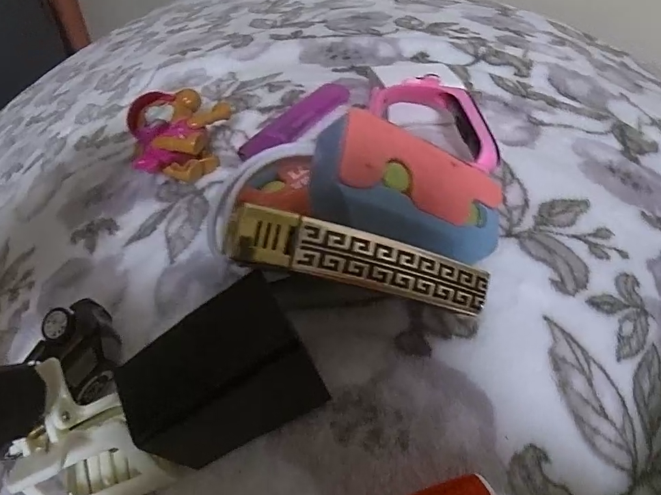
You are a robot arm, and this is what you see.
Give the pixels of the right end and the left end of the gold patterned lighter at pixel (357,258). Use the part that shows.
(485,296) and (226,231)

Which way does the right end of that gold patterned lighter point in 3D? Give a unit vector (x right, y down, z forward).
(0.92, 0.23, 0.30)

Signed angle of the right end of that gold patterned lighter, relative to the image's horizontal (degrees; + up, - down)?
-14

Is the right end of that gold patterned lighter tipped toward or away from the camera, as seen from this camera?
away from the camera

